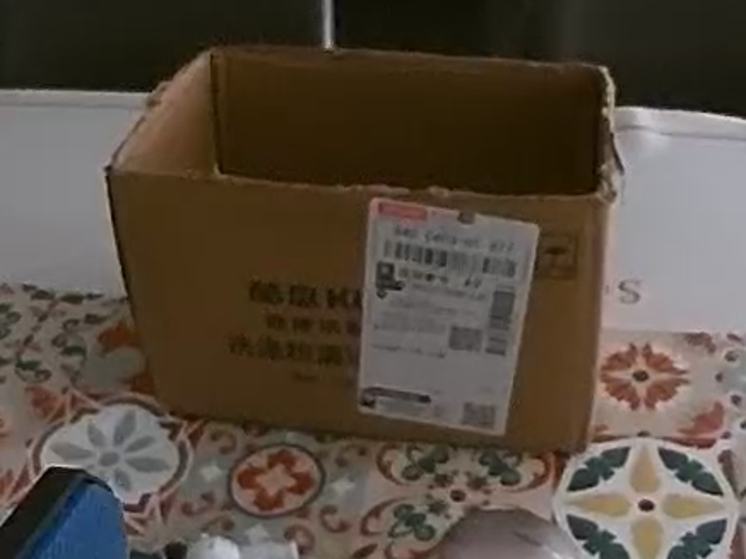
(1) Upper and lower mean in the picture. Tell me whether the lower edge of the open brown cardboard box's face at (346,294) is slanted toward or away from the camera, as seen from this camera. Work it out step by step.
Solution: Normal (right, down, forward): x=-0.23, y=0.56, z=-0.79
Result: Away
